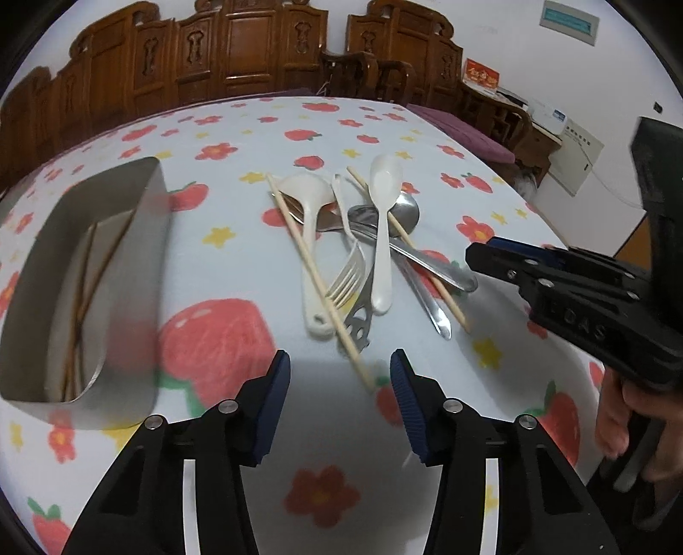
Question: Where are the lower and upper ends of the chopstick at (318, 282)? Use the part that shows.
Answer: (372, 391) and (267, 173)

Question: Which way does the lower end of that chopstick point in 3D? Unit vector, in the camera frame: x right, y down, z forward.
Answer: x=0.42, y=0.79, z=-0.45

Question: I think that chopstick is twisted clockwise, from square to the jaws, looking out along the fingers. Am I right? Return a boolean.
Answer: false

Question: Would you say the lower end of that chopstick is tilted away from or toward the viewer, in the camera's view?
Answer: toward

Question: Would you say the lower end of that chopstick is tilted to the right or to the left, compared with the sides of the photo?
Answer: right

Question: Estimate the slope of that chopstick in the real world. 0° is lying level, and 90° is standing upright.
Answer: 5 degrees

